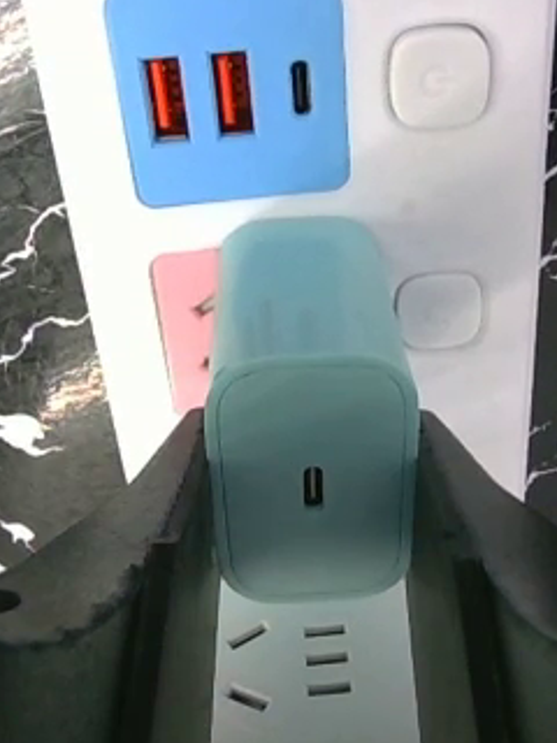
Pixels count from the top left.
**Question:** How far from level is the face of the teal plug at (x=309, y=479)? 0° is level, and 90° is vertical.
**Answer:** 6 deg

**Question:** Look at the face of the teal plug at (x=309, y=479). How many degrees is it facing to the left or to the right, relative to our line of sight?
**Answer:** 1 deg left

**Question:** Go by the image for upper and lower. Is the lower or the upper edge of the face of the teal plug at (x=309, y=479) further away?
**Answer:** lower

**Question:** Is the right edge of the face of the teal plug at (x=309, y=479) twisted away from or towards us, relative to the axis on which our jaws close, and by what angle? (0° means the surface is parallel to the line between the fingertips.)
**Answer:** 0 deg

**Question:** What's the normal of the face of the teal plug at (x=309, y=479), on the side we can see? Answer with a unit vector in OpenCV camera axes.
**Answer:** (-0.05, 0.54, -0.84)

